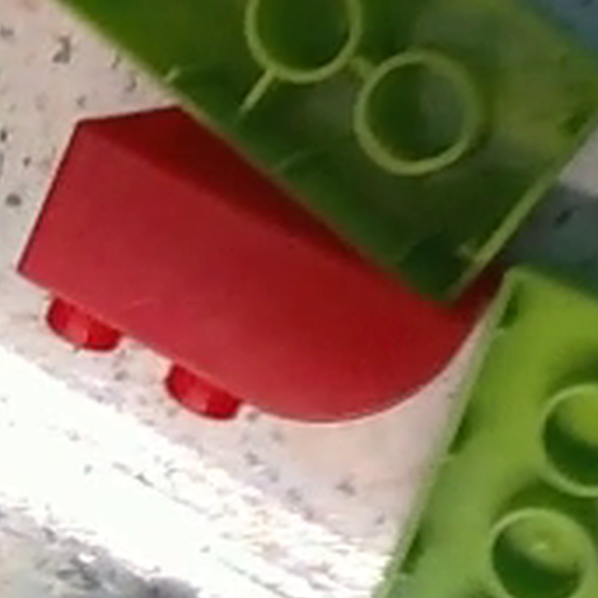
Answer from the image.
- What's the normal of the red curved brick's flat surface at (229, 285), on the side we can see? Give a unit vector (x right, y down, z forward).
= (-0.26, 0.19, -0.95)
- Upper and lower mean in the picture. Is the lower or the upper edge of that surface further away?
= The lower edge.
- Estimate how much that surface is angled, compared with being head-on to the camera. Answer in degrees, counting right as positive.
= -18
